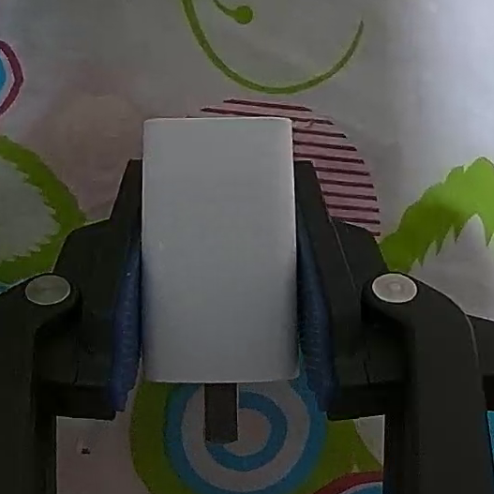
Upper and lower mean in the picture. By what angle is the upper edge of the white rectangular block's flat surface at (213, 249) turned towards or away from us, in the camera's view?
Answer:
2° towards
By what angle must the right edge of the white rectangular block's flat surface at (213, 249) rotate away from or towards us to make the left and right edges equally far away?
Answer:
Turn it 7° away from us
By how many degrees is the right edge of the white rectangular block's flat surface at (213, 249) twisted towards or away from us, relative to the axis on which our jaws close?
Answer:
7° towards
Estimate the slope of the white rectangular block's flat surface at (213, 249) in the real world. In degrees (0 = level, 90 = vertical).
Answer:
4°
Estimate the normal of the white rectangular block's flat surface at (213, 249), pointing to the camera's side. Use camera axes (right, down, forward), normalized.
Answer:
x=-0.07, y=0.03, z=-1.00
